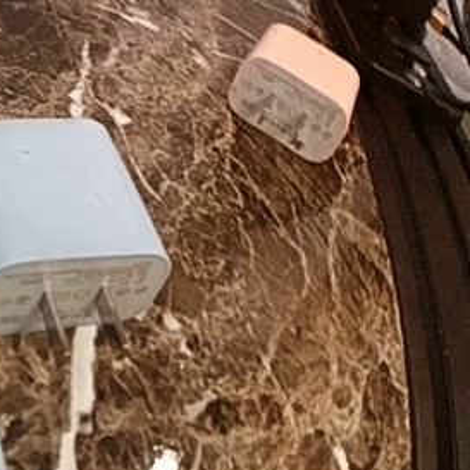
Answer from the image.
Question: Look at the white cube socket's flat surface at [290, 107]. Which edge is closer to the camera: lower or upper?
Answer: the upper edge

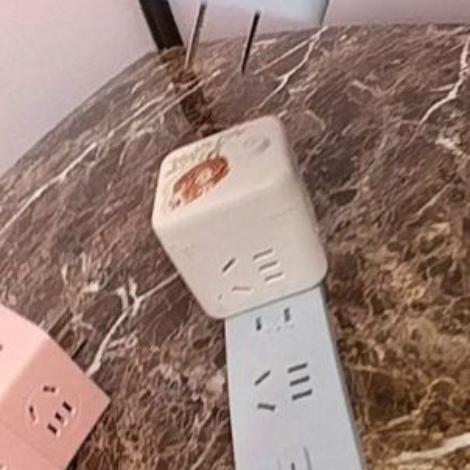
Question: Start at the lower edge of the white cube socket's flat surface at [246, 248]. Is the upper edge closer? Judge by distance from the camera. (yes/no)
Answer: yes

